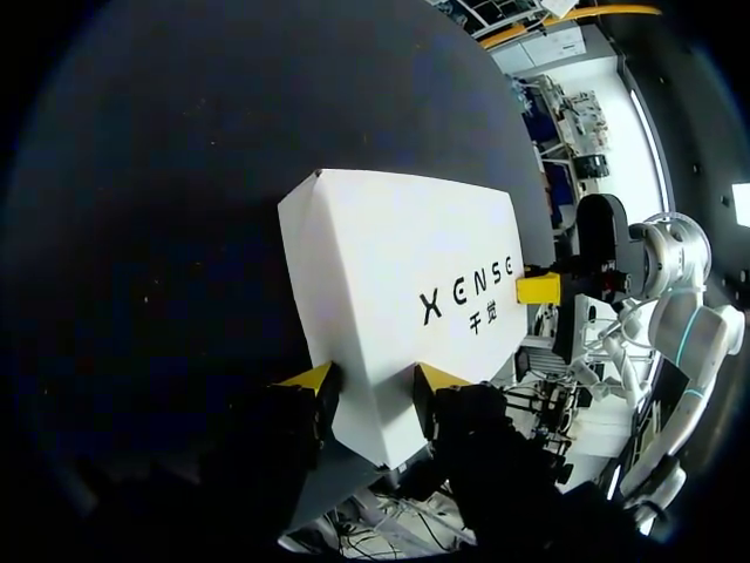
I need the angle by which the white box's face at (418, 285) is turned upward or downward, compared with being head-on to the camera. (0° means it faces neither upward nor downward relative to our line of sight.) 1 degree down
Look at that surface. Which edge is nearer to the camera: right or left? Left
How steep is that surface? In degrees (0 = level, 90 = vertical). 2 degrees
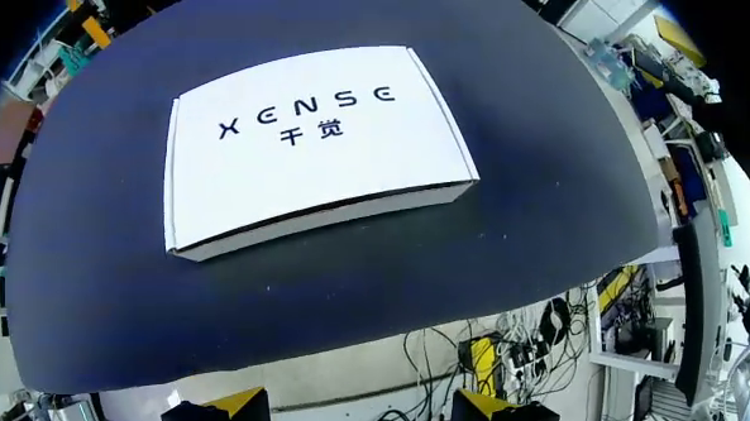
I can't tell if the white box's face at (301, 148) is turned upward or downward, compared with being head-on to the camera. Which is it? Up
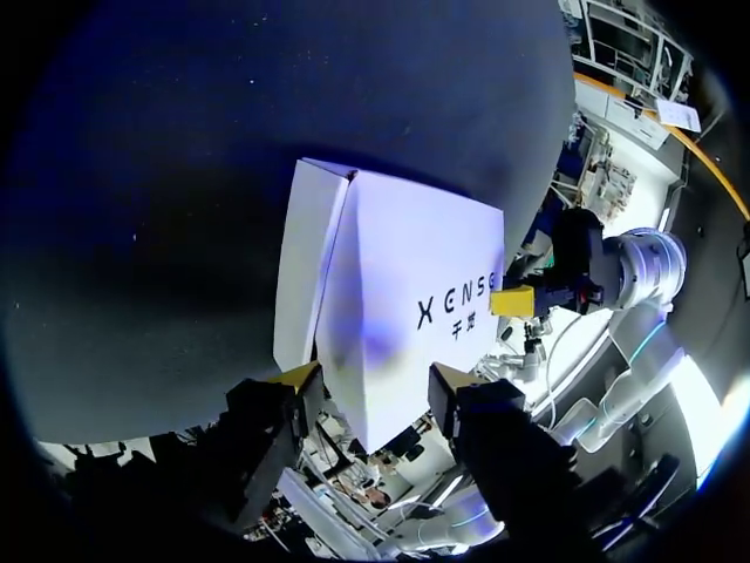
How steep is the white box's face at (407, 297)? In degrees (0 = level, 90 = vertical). 26 degrees
